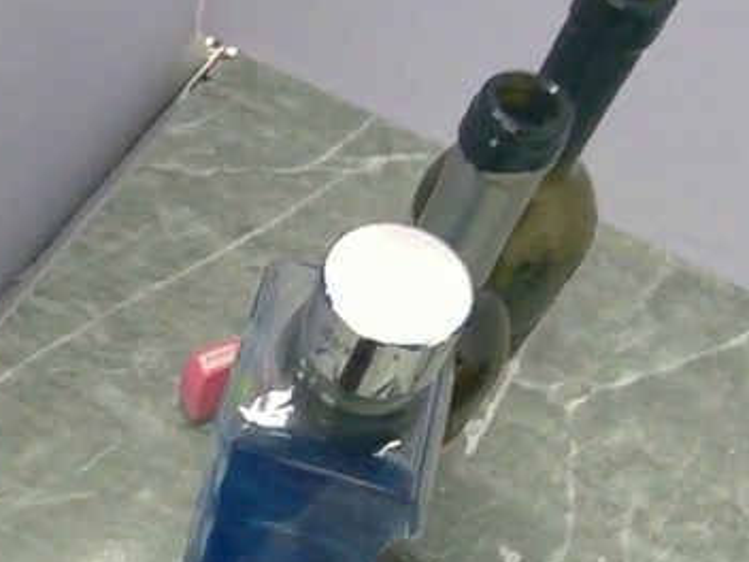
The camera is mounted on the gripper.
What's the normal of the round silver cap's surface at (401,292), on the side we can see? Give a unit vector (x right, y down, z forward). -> x=0.24, y=-0.56, z=-0.79
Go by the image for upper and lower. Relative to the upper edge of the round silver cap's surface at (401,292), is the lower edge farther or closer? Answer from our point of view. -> closer
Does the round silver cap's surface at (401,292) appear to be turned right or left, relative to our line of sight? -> right
